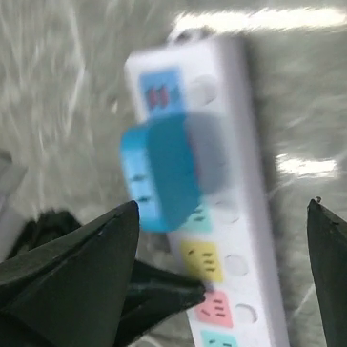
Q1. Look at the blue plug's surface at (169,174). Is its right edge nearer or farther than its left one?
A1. farther

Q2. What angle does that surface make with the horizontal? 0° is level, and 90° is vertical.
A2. 85°

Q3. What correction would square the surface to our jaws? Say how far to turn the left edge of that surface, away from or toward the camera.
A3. turn it away from the camera by 56°

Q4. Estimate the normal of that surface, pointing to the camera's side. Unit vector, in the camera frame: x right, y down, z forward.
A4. x=0.72, y=0.01, z=-0.69

